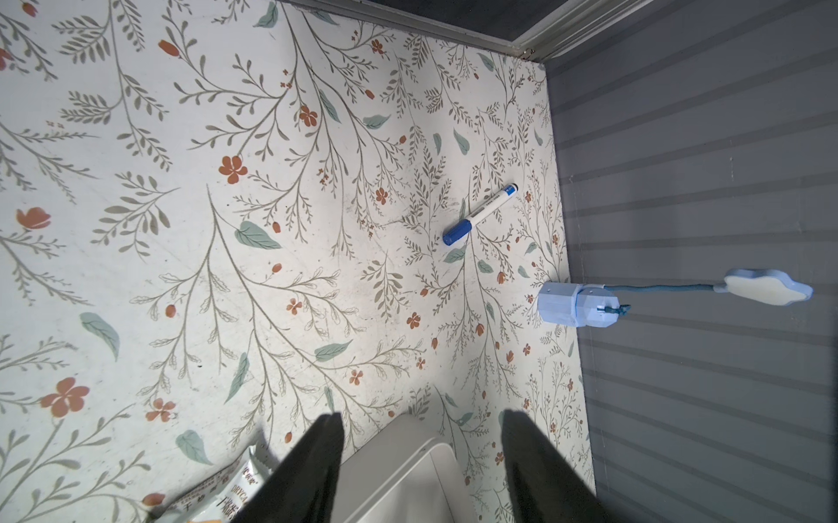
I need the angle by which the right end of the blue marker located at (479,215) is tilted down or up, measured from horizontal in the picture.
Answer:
39 deg up.
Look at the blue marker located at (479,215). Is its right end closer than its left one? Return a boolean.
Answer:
False
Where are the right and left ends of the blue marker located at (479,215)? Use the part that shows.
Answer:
(516,185) and (444,243)
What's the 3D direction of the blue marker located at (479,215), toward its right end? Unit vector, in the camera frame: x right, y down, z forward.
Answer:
[0.70, -0.53, 0.47]
